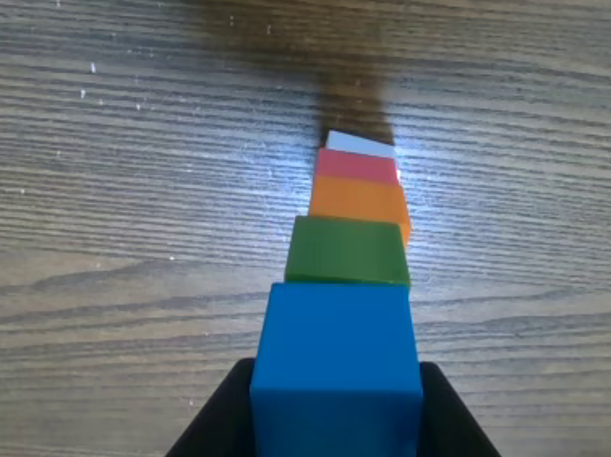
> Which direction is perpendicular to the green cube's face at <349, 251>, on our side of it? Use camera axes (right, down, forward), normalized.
x=0.00, y=-0.88, z=-0.48
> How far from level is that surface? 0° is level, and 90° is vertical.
88 deg
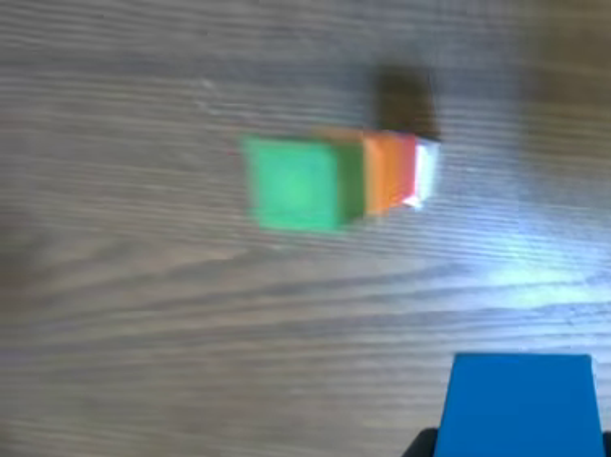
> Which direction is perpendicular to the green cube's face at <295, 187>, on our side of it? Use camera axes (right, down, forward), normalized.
x=-0.41, y=0.18, z=-0.90
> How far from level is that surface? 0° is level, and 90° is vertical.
4 deg
